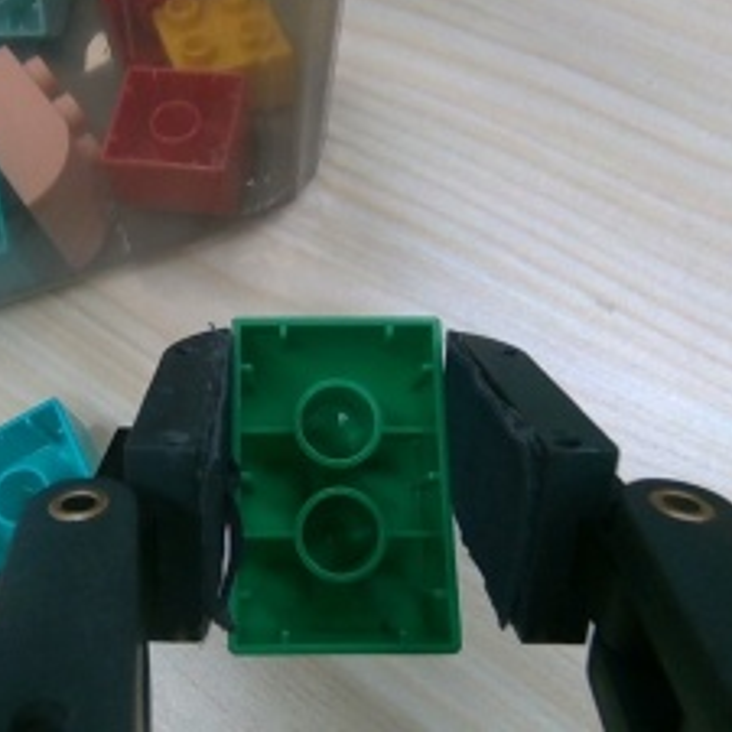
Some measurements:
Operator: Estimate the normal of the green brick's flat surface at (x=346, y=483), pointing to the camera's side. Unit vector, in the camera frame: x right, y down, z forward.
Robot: x=0.11, y=-0.24, z=-0.96
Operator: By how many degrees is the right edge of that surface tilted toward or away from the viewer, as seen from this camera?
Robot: 5° away from the viewer
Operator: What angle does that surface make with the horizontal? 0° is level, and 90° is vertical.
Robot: 8°
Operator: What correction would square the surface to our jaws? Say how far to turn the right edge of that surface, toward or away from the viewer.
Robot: Turn it 1° away from the viewer
